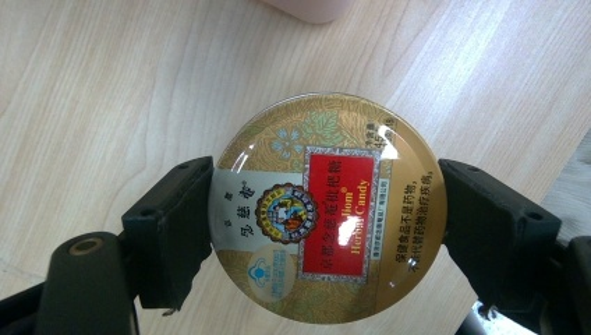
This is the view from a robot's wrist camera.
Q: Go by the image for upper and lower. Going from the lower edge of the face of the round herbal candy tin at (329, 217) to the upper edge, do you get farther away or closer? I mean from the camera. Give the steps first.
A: Normal (right, down, forward): (-0.04, 0.16, -0.99)
Result: Closer.
